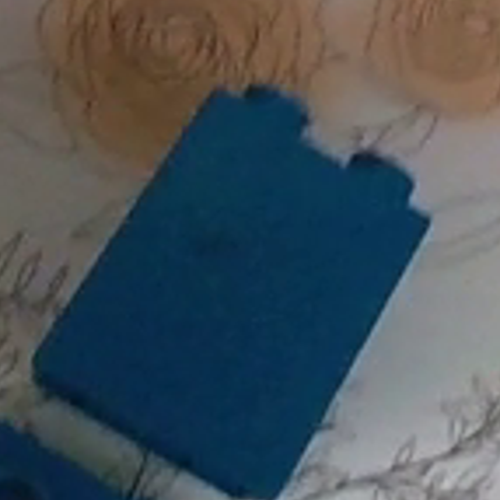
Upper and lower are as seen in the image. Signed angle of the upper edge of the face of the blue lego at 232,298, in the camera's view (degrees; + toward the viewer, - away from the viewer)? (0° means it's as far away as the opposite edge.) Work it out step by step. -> Normal (right, down, forward): x=0.12, y=-0.18, z=-0.98
Result: -8
